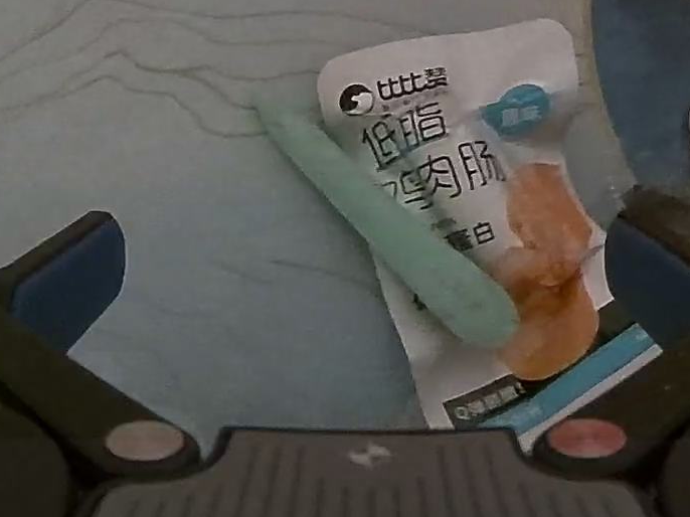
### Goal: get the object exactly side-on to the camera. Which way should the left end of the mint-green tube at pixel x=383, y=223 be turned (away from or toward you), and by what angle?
turn it toward me by 26 deg

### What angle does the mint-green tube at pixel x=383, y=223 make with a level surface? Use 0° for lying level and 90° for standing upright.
15 deg

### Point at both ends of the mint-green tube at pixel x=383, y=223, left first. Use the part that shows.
x=260, y=101 and x=509, y=340

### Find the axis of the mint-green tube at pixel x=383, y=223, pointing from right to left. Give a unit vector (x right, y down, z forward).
x=-0.63, y=-0.66, z=0.41

